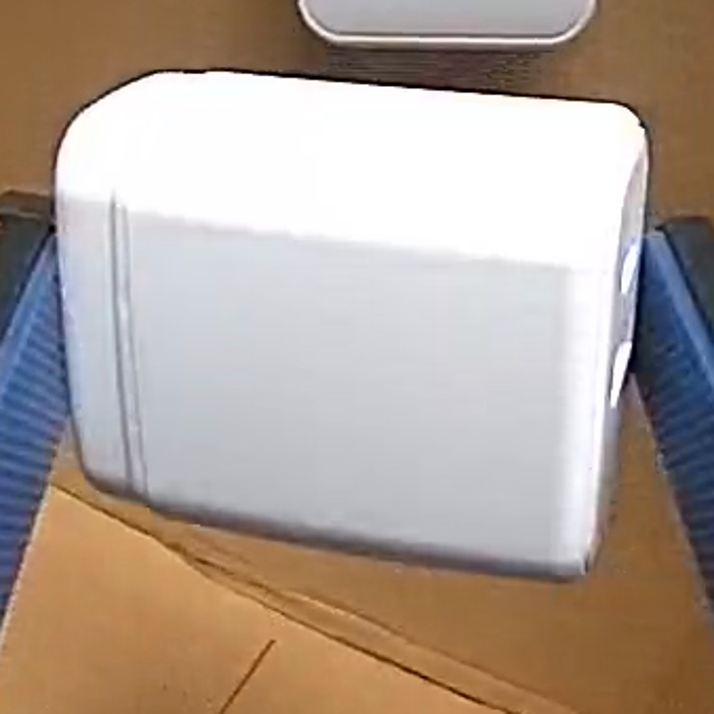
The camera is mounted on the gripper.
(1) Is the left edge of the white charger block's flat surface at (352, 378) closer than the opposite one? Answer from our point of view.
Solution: nope
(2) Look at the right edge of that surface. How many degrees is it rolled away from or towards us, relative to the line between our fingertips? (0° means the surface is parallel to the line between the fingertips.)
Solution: towards by 11°
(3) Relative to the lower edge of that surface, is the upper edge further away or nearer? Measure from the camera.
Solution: nearer
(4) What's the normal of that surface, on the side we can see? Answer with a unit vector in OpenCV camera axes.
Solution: (-0.20, 0.33, -0.92)
